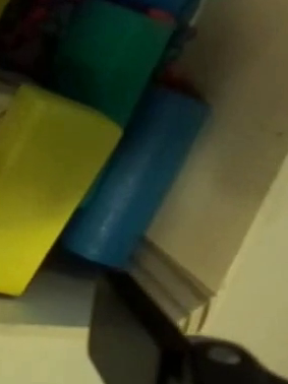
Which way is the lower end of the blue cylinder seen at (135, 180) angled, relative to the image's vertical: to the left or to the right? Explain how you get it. Ends: lower (89, 263); upper (183, 92)
Result: To the left.
